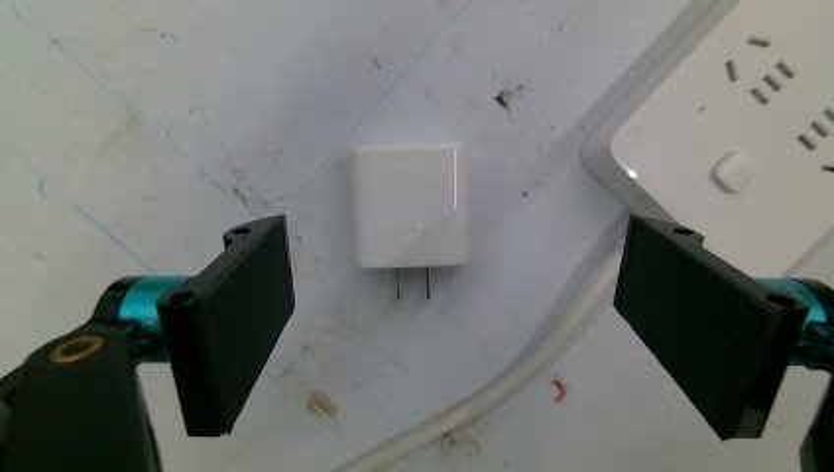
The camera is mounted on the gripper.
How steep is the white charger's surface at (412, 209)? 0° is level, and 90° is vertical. 3 degrees
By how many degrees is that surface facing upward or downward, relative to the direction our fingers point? 16 degrees up
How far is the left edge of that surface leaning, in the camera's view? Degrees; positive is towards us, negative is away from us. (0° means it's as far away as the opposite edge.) -2
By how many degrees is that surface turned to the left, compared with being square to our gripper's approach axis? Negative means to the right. 2
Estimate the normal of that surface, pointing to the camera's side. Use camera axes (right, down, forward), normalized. x=-0.03, y=0.03, z=-1.00
